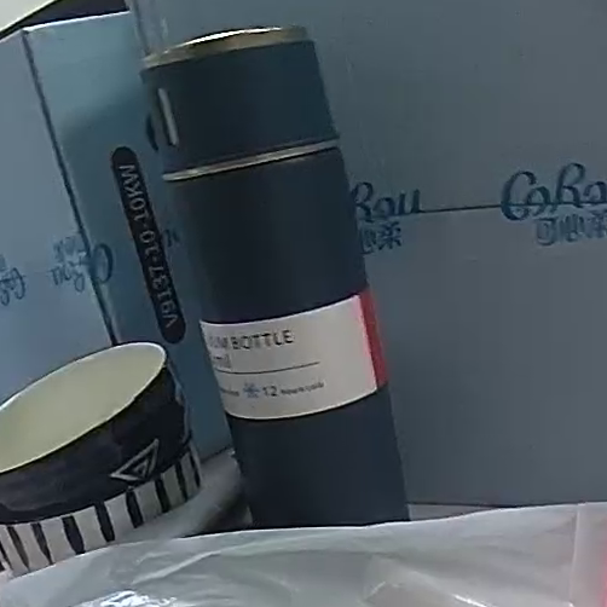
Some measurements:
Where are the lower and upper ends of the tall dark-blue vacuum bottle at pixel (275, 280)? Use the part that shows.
(328, 532) and (218, 34)
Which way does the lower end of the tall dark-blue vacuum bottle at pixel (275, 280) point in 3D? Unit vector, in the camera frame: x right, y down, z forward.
[0.19, 0.96, 0.19]
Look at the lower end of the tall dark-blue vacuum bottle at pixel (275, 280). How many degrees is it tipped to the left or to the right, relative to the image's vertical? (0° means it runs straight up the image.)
To the right by 12 degrees
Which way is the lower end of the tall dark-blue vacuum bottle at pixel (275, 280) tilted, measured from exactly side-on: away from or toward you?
Away from me
